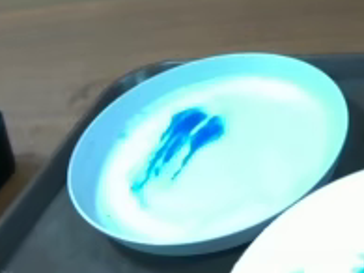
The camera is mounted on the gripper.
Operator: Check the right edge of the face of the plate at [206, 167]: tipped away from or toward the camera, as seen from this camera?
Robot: toward
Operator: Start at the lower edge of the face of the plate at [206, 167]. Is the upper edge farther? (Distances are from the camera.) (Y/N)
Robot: Y
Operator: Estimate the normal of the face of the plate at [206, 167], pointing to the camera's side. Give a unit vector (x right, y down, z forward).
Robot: x=-0.28, y=-0.74, z=-0.61
